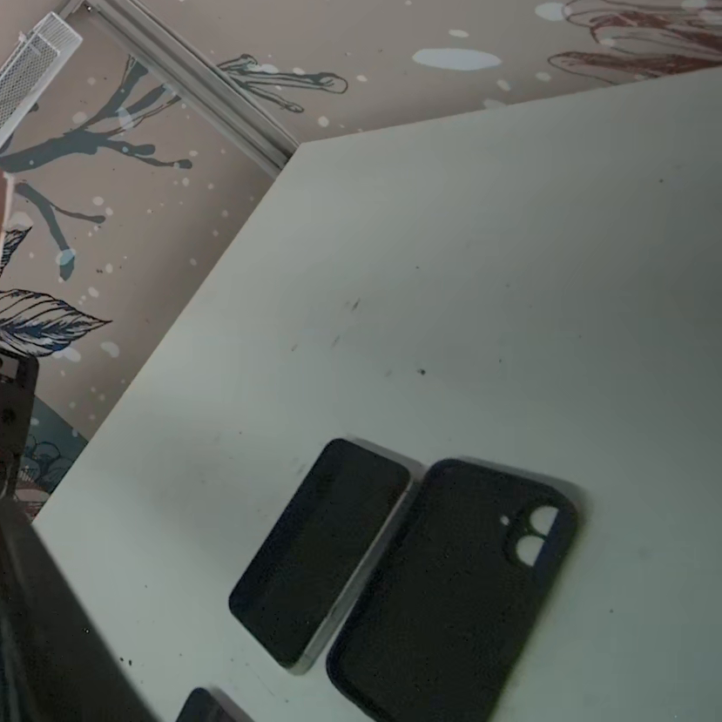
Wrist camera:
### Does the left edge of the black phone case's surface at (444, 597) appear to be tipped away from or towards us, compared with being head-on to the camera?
away

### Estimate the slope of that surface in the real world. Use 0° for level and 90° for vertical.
1°

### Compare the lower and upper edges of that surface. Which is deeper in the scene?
upper

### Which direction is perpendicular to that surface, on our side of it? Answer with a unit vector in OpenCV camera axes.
x=-0.57, y=-0.55, z=-0.61

